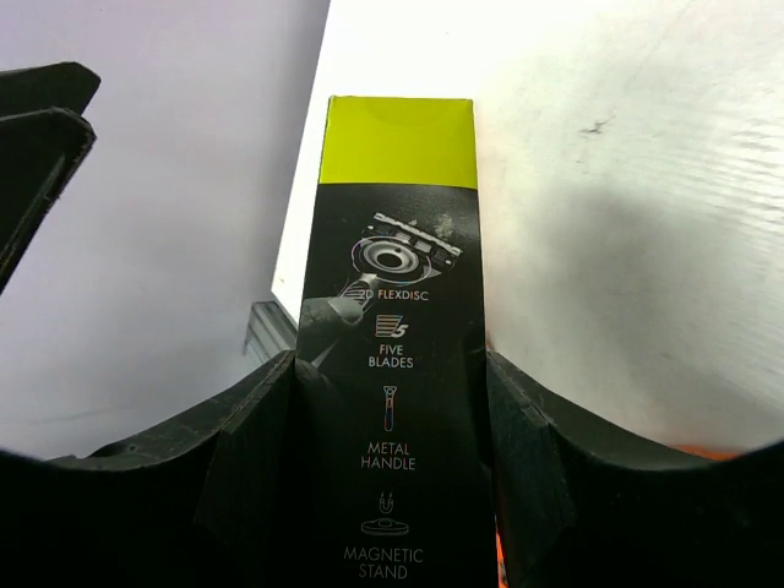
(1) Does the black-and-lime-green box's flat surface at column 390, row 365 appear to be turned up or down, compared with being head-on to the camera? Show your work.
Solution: Normal (right, down, forward): (-0.03, -0.46, -0.89)
Result: Up
